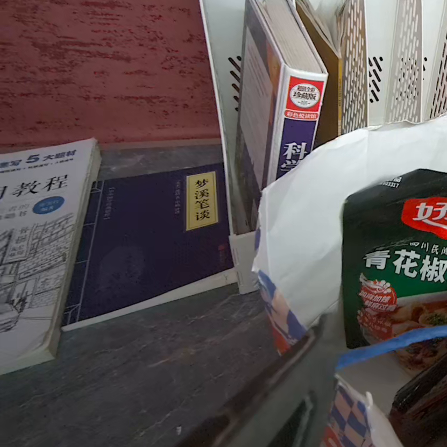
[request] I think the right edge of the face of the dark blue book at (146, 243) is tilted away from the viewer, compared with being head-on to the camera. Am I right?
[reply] No.
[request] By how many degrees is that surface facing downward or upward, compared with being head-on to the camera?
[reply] 41 deg upward.
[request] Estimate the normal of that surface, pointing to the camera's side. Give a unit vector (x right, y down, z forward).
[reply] (-0.19, -0.66, -0.73)
